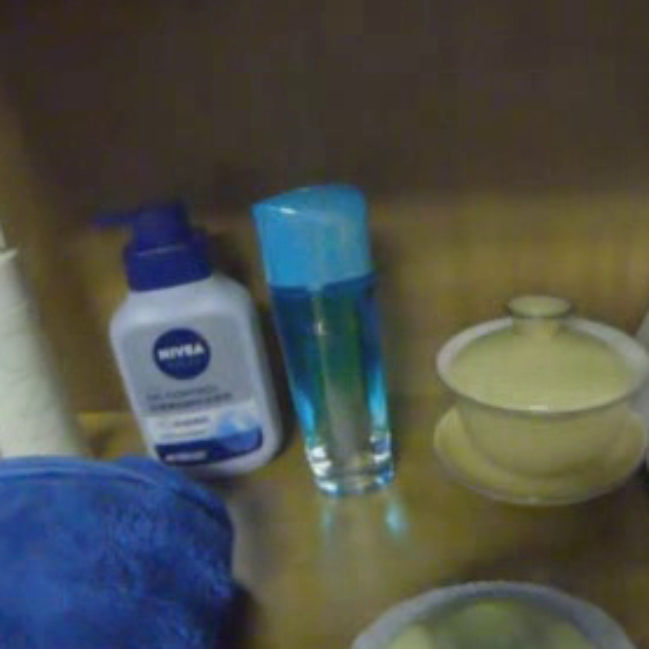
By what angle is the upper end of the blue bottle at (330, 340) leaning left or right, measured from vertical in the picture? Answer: 8° left
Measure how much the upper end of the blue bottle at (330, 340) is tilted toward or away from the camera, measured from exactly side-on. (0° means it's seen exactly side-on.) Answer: 31° toward
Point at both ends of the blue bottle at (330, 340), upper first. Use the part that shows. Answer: (312, 186) and (354, 493)
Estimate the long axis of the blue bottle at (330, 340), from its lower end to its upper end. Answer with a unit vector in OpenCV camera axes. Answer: x=-0.11, y=-0.88, z=-0.47
